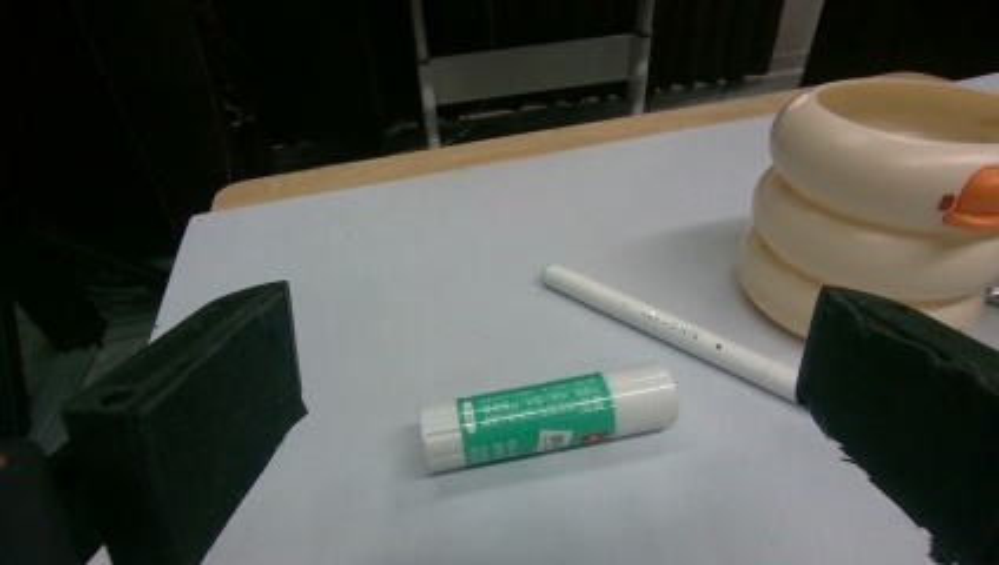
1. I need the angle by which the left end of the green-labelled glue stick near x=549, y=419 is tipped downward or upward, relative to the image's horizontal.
11 deg down.
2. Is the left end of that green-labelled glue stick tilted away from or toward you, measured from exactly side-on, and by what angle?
10 deg toward.
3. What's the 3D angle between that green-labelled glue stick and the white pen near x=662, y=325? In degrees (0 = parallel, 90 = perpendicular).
52 deg.
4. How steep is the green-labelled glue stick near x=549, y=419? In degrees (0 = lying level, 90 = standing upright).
0 deg.
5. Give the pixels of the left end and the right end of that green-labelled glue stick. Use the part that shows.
x=422, y=443 and x=678, y=395
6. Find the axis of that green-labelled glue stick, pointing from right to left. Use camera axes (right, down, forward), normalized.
(-0.98, 0.15, -0.11)
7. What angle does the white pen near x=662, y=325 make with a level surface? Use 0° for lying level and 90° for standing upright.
0 deg.
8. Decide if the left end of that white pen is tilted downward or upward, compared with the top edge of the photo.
Up.
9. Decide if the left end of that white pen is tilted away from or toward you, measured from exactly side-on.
Away.
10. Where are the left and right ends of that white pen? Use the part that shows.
x=543, y=270 and x=801, y=389
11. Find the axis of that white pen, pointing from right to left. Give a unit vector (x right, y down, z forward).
(-0.74, -0.37, 0.56)
